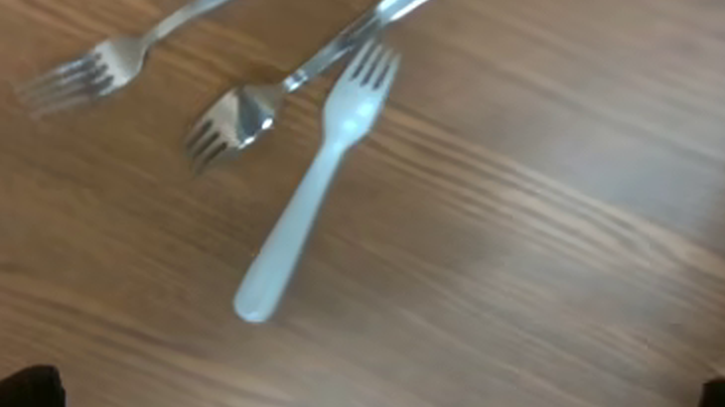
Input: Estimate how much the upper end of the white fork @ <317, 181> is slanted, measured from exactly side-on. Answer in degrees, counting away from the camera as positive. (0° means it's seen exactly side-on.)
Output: -10
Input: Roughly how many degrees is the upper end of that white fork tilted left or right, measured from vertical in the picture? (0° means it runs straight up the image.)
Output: right by 27°
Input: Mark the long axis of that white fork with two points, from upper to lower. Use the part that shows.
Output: <385, 45> and <246, 320>
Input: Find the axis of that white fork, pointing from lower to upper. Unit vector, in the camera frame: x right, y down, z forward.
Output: x=0.45, y=-0.88, z=-0.16
